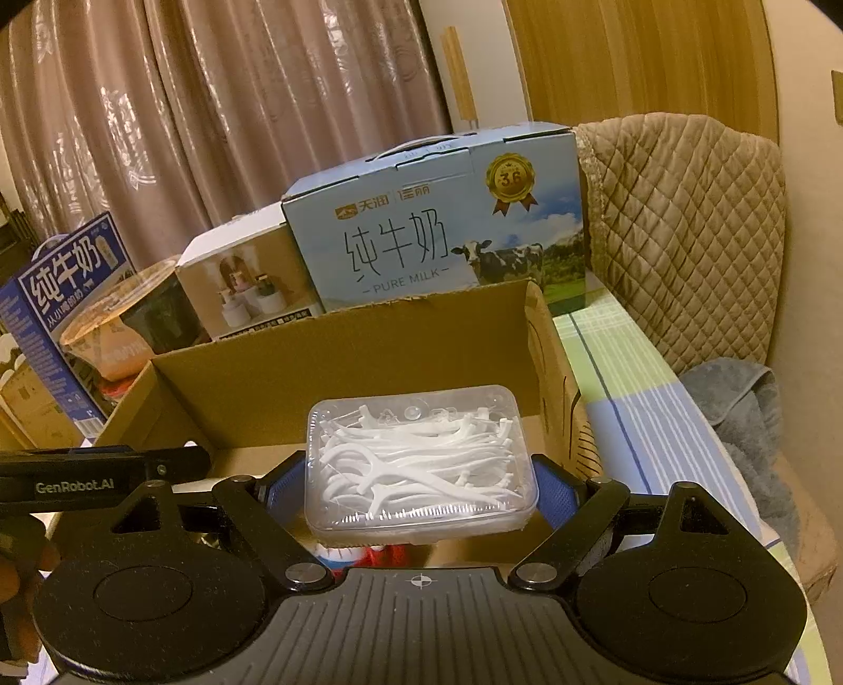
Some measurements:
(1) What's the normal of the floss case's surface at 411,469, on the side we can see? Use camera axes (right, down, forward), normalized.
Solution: [-0.03, -0.74, -0.68]
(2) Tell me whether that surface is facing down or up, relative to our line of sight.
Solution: up
